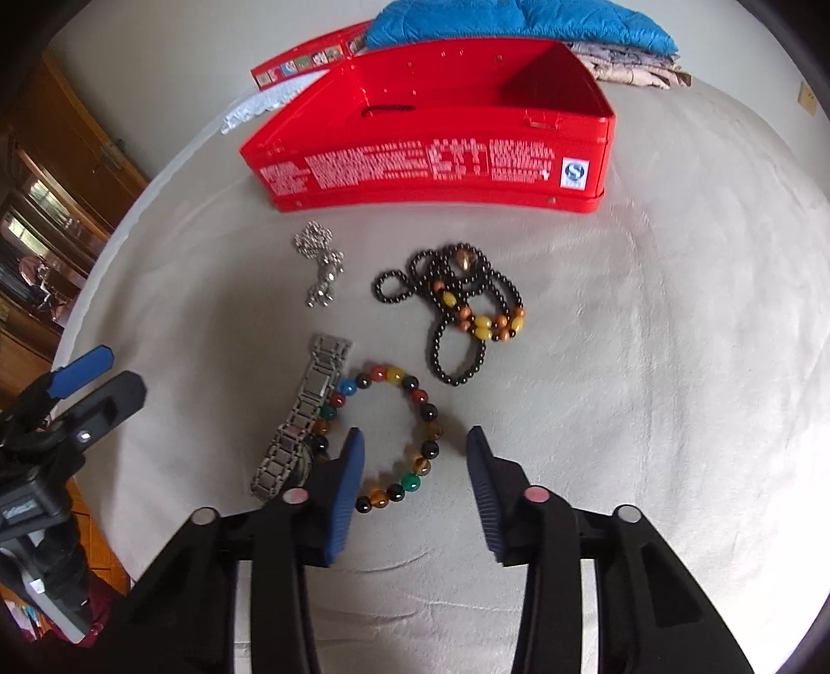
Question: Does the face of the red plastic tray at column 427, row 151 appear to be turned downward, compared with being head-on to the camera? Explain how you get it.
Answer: Normal (right, down, forward): (-0.23, 0.88, -0.41)
Result: Yes

